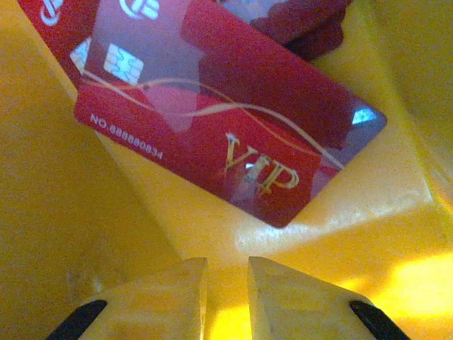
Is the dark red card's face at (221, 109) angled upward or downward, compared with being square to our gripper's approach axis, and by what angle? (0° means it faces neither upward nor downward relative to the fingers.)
down by 2°
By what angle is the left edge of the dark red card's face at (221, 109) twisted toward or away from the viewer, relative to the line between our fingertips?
away by 7°
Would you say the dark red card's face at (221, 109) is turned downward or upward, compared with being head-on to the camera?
down
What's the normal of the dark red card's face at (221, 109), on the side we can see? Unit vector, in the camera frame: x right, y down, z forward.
(-0.13, 0.47, -0.87)
